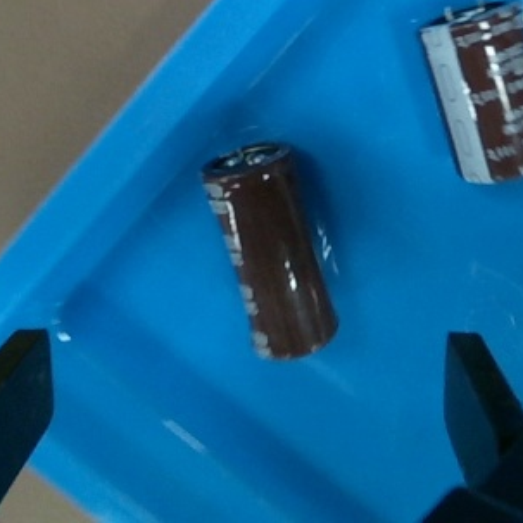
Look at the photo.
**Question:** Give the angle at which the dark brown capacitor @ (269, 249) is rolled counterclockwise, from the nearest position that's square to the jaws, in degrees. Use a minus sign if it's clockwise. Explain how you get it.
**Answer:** Ends: lower (298, 356); upper (242, 148)
Axis, upper to lower (right, down, forward): x=0.25, y=0.88, z=0.40
Fingers: x=0.04, y=-0.30, z=0.95
Result: 13

